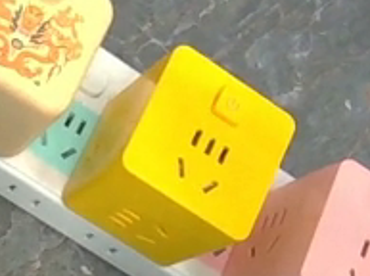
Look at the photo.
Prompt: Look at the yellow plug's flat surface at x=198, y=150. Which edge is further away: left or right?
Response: right

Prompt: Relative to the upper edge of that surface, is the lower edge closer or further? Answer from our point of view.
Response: closer

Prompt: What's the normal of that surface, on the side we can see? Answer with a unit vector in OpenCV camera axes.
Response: x=0.49, y=-0.28, z=-0.82

